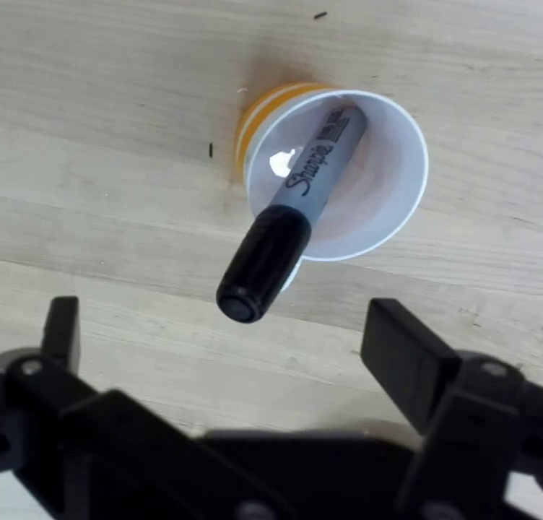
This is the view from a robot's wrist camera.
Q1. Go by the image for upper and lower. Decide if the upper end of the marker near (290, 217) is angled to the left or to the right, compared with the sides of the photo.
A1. right

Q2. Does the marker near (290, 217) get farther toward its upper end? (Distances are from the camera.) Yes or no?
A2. yes

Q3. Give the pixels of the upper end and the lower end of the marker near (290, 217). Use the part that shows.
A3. (353, 105) and (233, 319)

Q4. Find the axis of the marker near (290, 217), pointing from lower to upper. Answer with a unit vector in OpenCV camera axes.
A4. [0.36, -0.67, 0.65]

